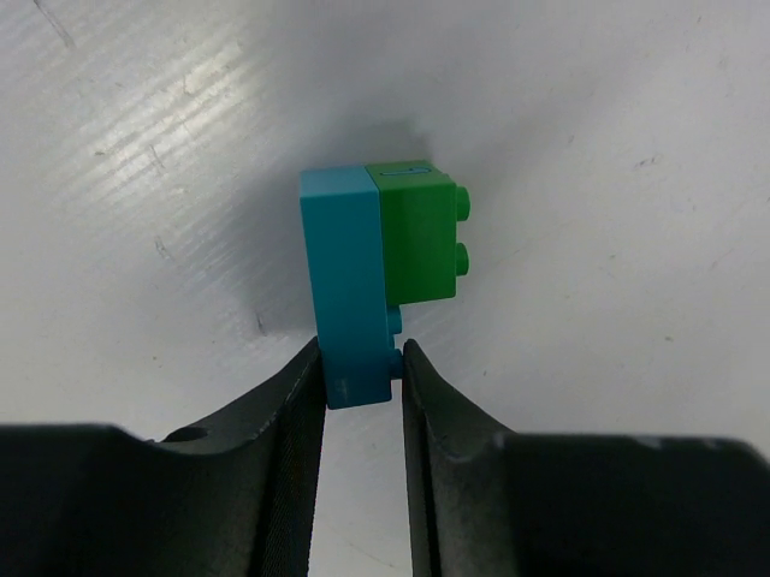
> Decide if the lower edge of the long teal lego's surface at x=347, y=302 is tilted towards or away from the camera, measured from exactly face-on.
away
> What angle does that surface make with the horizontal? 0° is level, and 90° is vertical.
3°
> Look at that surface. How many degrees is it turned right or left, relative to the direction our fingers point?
right by 8°
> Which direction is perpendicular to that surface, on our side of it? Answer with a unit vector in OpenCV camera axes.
(0.12, 0.42, -0.90)
